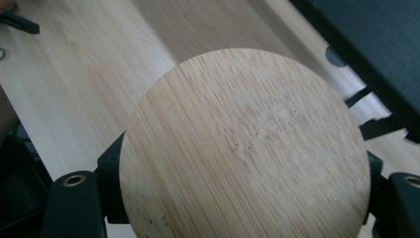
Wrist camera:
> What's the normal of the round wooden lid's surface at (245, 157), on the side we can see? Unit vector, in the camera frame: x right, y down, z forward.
x=-0.01, y=-0.17, z=-0.99
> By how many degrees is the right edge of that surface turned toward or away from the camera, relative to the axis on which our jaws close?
toward the camera by 1°
